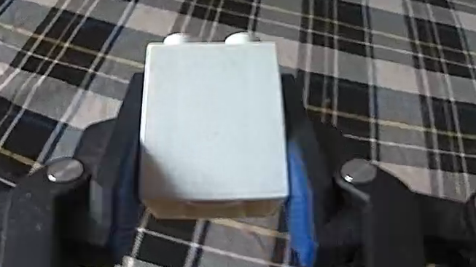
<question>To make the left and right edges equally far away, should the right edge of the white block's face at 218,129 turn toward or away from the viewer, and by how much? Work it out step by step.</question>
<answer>Normal (right, down, forward): x=0.04, y=-0.38, z=-0.92
Result: 0°</answer>
